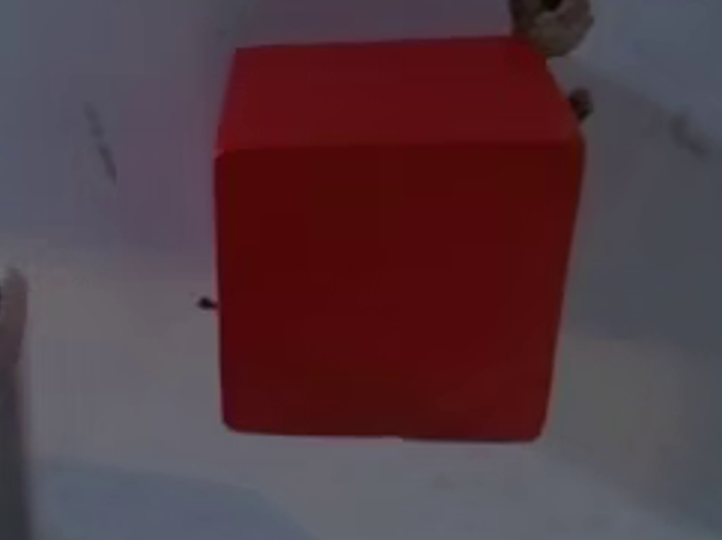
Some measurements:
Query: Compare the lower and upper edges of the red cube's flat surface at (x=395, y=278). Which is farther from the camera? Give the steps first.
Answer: Normal (right, down, forward): [0.02, 0.41, -0.91]
Result: Lower
